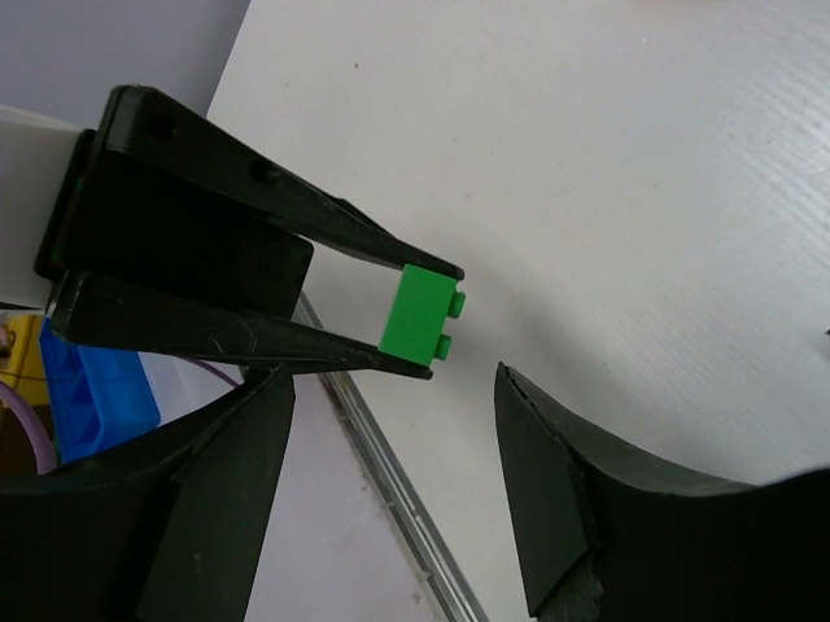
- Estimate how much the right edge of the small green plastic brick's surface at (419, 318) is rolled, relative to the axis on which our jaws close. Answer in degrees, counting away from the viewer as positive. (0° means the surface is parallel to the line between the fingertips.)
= 2
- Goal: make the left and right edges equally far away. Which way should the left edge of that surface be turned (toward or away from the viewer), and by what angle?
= Turn it 3 deg away from the viewer.
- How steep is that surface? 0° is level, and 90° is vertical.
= 45 deg.
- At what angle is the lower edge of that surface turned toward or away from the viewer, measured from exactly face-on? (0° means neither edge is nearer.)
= 0 deg.
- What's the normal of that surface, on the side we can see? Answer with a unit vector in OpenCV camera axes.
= [0.04, -0.02, -1.00]
